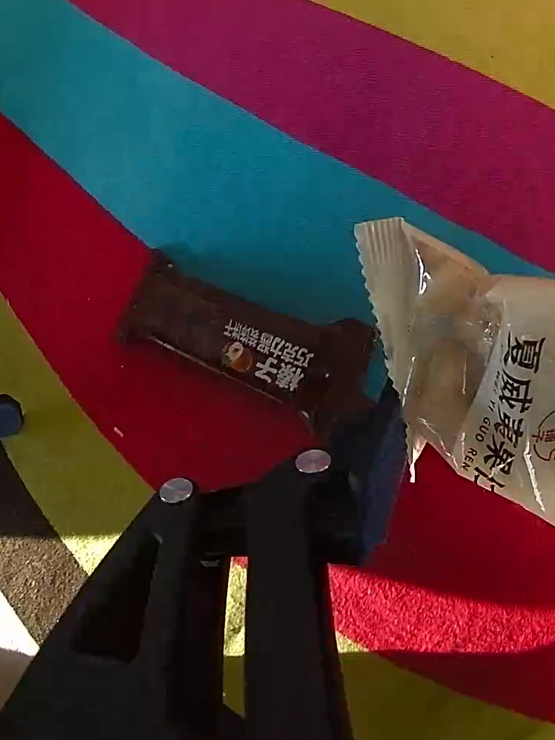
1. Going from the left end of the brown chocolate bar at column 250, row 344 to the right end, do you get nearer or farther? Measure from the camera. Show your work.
Ends: right column 370, row 393; left column 134, row 286
Axis, left to right (right, down, forward): x=0.83, y=0.34, z=-0.44
Result: Nearer
